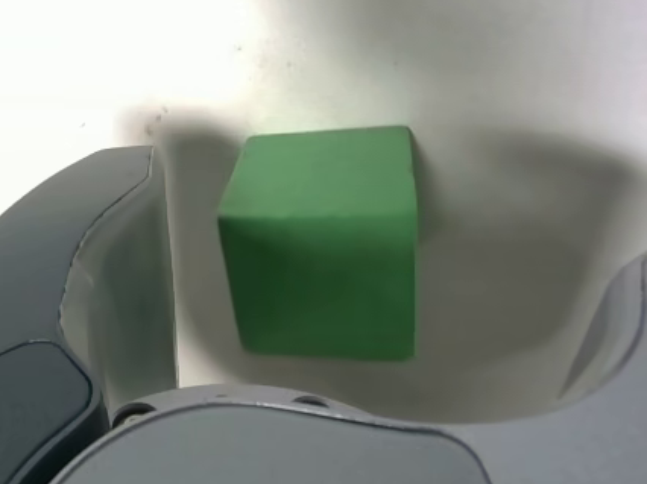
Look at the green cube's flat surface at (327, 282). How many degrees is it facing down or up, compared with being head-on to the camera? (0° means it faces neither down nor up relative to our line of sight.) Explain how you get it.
Normal (right, down, forward): [-0.07, 0.57, -0.82]
Result: Down by 38 deg
